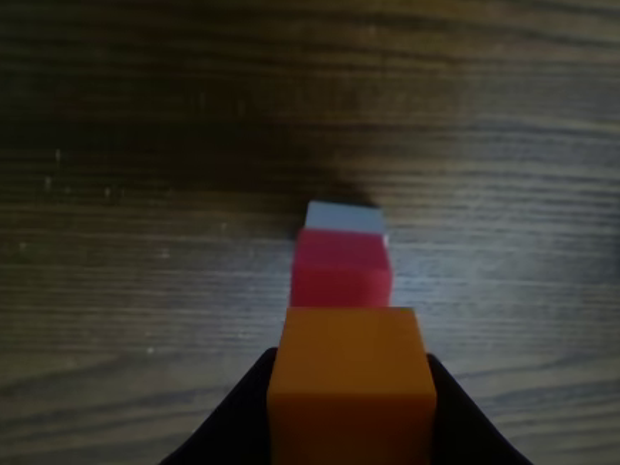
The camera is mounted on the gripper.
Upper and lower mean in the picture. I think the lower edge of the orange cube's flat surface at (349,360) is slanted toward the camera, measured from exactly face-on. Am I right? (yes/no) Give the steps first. Normal (right, down, forward): x=-0.01, y=-0.91, z=-0.41
Result: yes
